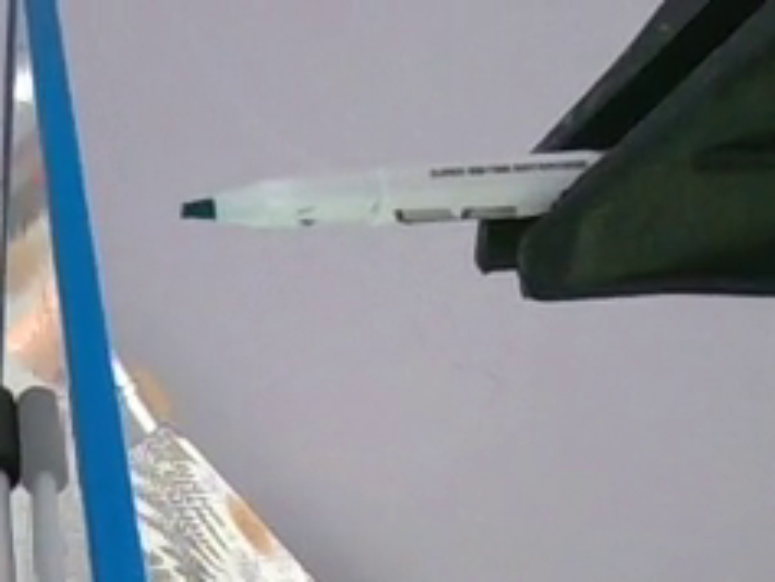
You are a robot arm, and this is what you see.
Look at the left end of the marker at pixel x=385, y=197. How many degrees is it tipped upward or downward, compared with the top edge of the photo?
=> 4° down.
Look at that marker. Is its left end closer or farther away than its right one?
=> Closer.
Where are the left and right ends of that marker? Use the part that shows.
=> x=181, y=211 and x=599, y=184
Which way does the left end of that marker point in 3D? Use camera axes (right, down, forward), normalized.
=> (-0.94, 0.05, -0.35)
